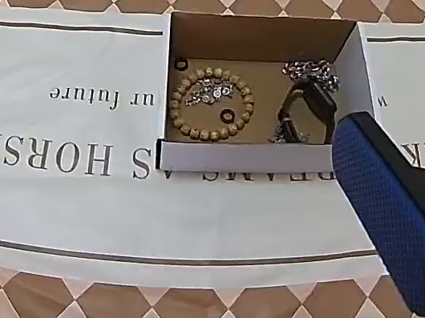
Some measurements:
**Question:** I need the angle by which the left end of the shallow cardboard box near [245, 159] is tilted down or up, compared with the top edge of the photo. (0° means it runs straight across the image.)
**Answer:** up by 1 degree

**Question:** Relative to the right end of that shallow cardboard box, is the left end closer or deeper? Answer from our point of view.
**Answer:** closer

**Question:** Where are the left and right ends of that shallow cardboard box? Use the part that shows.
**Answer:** [156, 155] and [333, 159]

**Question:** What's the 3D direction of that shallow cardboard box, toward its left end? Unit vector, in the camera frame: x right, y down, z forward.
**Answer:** x=-0.99, y=-0.05, z=-0.15

